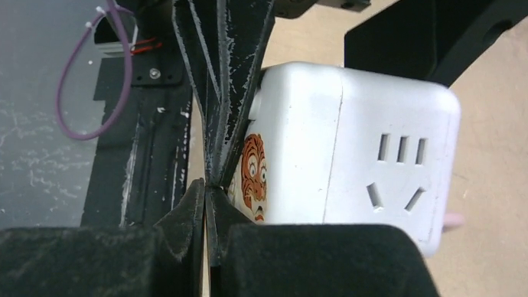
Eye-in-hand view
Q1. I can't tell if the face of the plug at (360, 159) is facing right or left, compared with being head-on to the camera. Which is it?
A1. right

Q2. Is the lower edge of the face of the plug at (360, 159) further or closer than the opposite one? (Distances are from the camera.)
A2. further

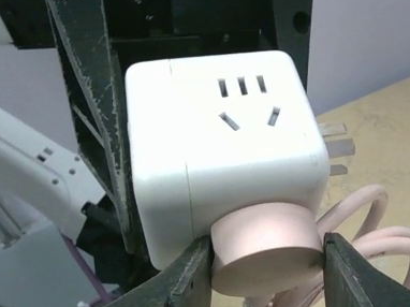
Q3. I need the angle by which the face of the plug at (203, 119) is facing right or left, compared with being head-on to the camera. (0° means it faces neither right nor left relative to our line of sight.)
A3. 2° left

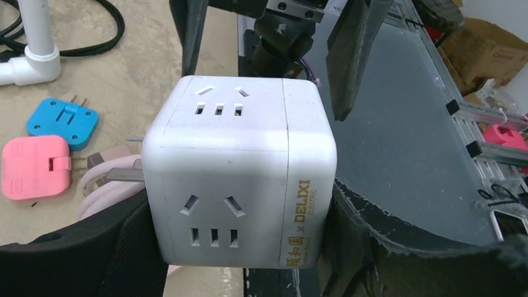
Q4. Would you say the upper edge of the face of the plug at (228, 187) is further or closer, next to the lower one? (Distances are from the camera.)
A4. closer

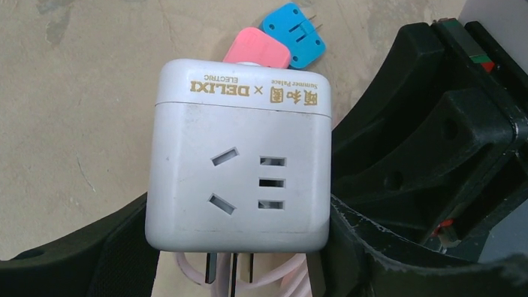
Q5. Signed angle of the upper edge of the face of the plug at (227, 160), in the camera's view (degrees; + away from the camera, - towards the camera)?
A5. 3

